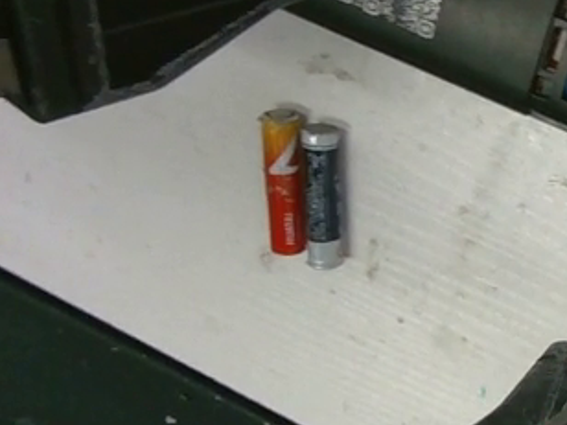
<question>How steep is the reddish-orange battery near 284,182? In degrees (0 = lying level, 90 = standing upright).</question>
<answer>1 deg.</answer>
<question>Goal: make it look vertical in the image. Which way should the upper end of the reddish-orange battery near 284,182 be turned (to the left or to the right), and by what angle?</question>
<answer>Turn it to the right by 4 deg.</answer>
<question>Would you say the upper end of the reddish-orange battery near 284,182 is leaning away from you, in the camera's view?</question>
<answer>No.</answer>
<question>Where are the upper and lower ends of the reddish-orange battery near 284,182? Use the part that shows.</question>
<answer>279,109 and 289,255</answer>
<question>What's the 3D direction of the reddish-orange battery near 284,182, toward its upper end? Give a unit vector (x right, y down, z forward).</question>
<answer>x=-0.05, y=-0.92, z=-0.39</answer>
